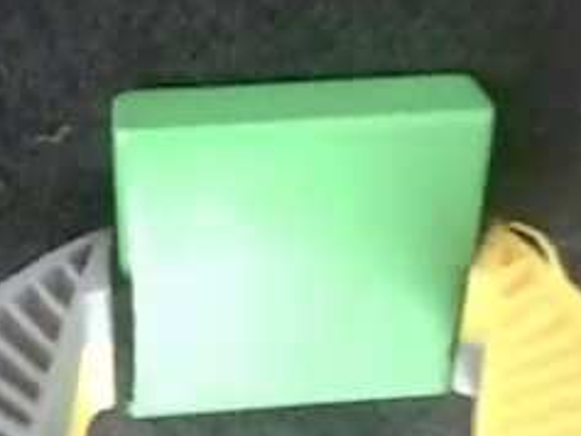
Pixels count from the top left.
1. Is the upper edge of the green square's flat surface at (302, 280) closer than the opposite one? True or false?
True.
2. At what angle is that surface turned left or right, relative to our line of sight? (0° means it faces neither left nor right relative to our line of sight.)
Right by 11°.
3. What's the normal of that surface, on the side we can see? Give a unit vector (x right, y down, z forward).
x=0.14, y=0.56, z=-0.82
